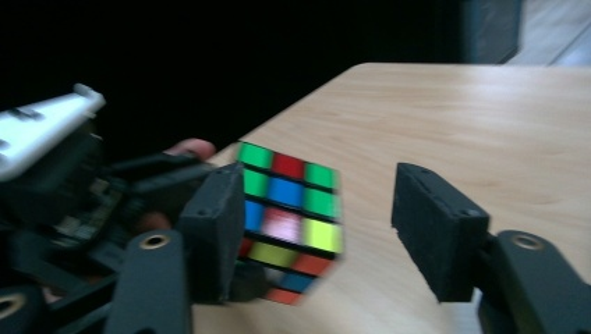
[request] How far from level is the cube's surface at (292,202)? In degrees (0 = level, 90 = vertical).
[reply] 35 degrees
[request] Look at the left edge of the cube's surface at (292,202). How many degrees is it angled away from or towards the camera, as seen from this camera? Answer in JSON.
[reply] {"direction": "towards", "degrees": 18}
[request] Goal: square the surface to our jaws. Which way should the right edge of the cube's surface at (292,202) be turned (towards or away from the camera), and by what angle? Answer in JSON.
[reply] {"turn": "towards", "degrees": 14}
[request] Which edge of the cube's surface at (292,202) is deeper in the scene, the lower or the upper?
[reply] The upper edge
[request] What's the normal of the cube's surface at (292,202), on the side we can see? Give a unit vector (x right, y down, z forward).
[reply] x=0.26, y=-0.67, z=-0.70
